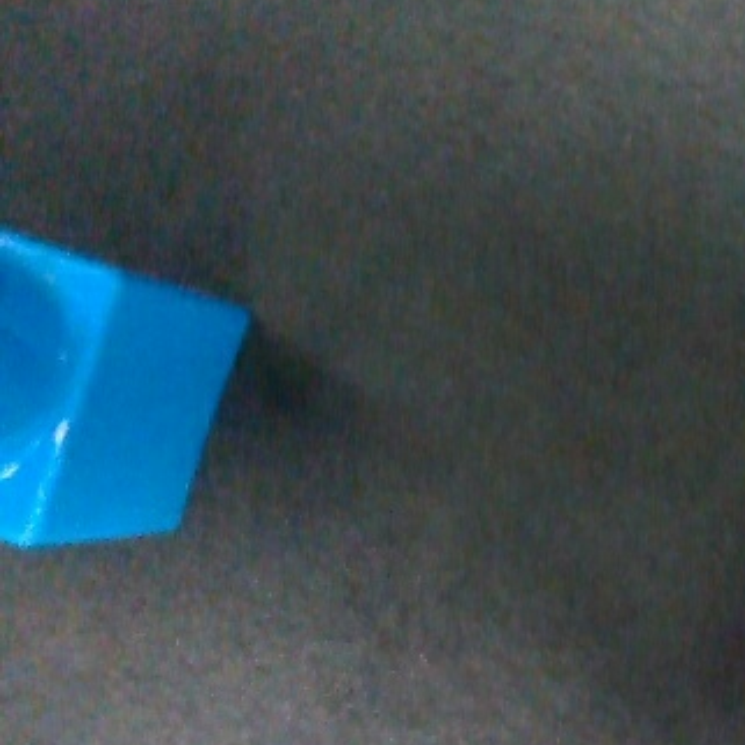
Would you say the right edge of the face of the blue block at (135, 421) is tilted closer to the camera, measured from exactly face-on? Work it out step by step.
Normal (right, down, forward): x=0.91, y=0.29, z=-0.30
Result: no

